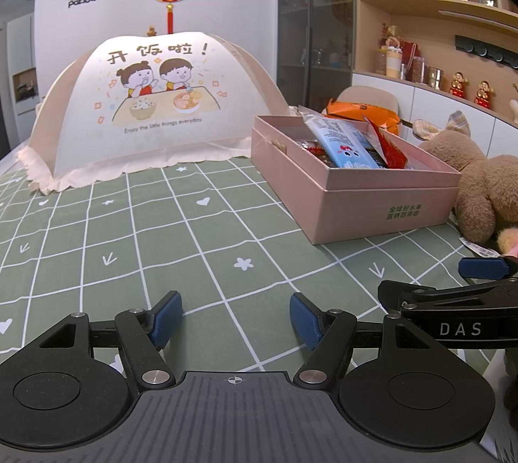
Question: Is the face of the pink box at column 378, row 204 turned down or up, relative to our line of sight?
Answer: down

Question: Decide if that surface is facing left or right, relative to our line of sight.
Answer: right

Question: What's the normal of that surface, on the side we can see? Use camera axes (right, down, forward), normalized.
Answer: (0.27, 0.52, -0.81)

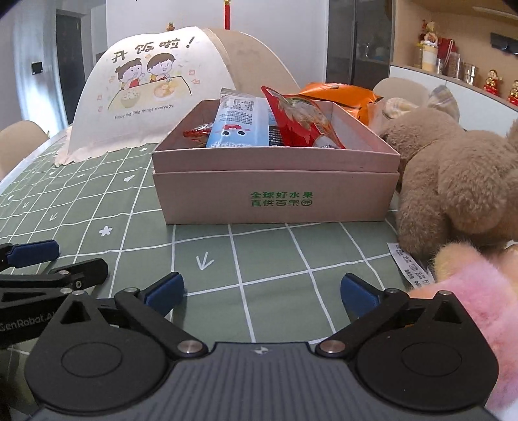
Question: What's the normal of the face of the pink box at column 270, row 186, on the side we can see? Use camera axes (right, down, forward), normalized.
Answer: (-0.01, 0.55, -0.84)

